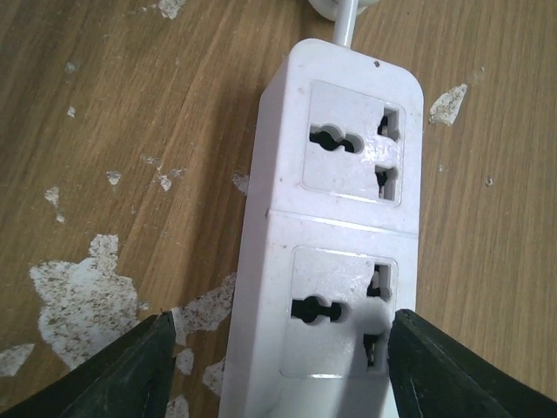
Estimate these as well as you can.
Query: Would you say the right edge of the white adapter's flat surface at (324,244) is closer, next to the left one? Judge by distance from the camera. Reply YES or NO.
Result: NO
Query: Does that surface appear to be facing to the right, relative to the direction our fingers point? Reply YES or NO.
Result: YES
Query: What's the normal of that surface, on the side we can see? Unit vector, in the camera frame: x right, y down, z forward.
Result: x=0.30, y=-0.14, z=-0.94
